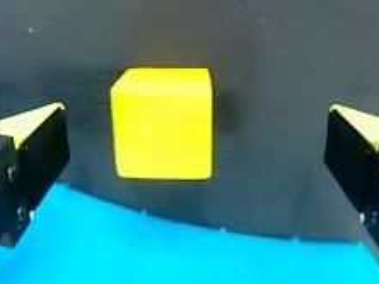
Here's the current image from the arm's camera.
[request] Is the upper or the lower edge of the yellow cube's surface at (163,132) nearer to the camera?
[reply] upper
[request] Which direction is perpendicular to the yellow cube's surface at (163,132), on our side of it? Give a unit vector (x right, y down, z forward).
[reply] [0.01, 0.36, -0.93]
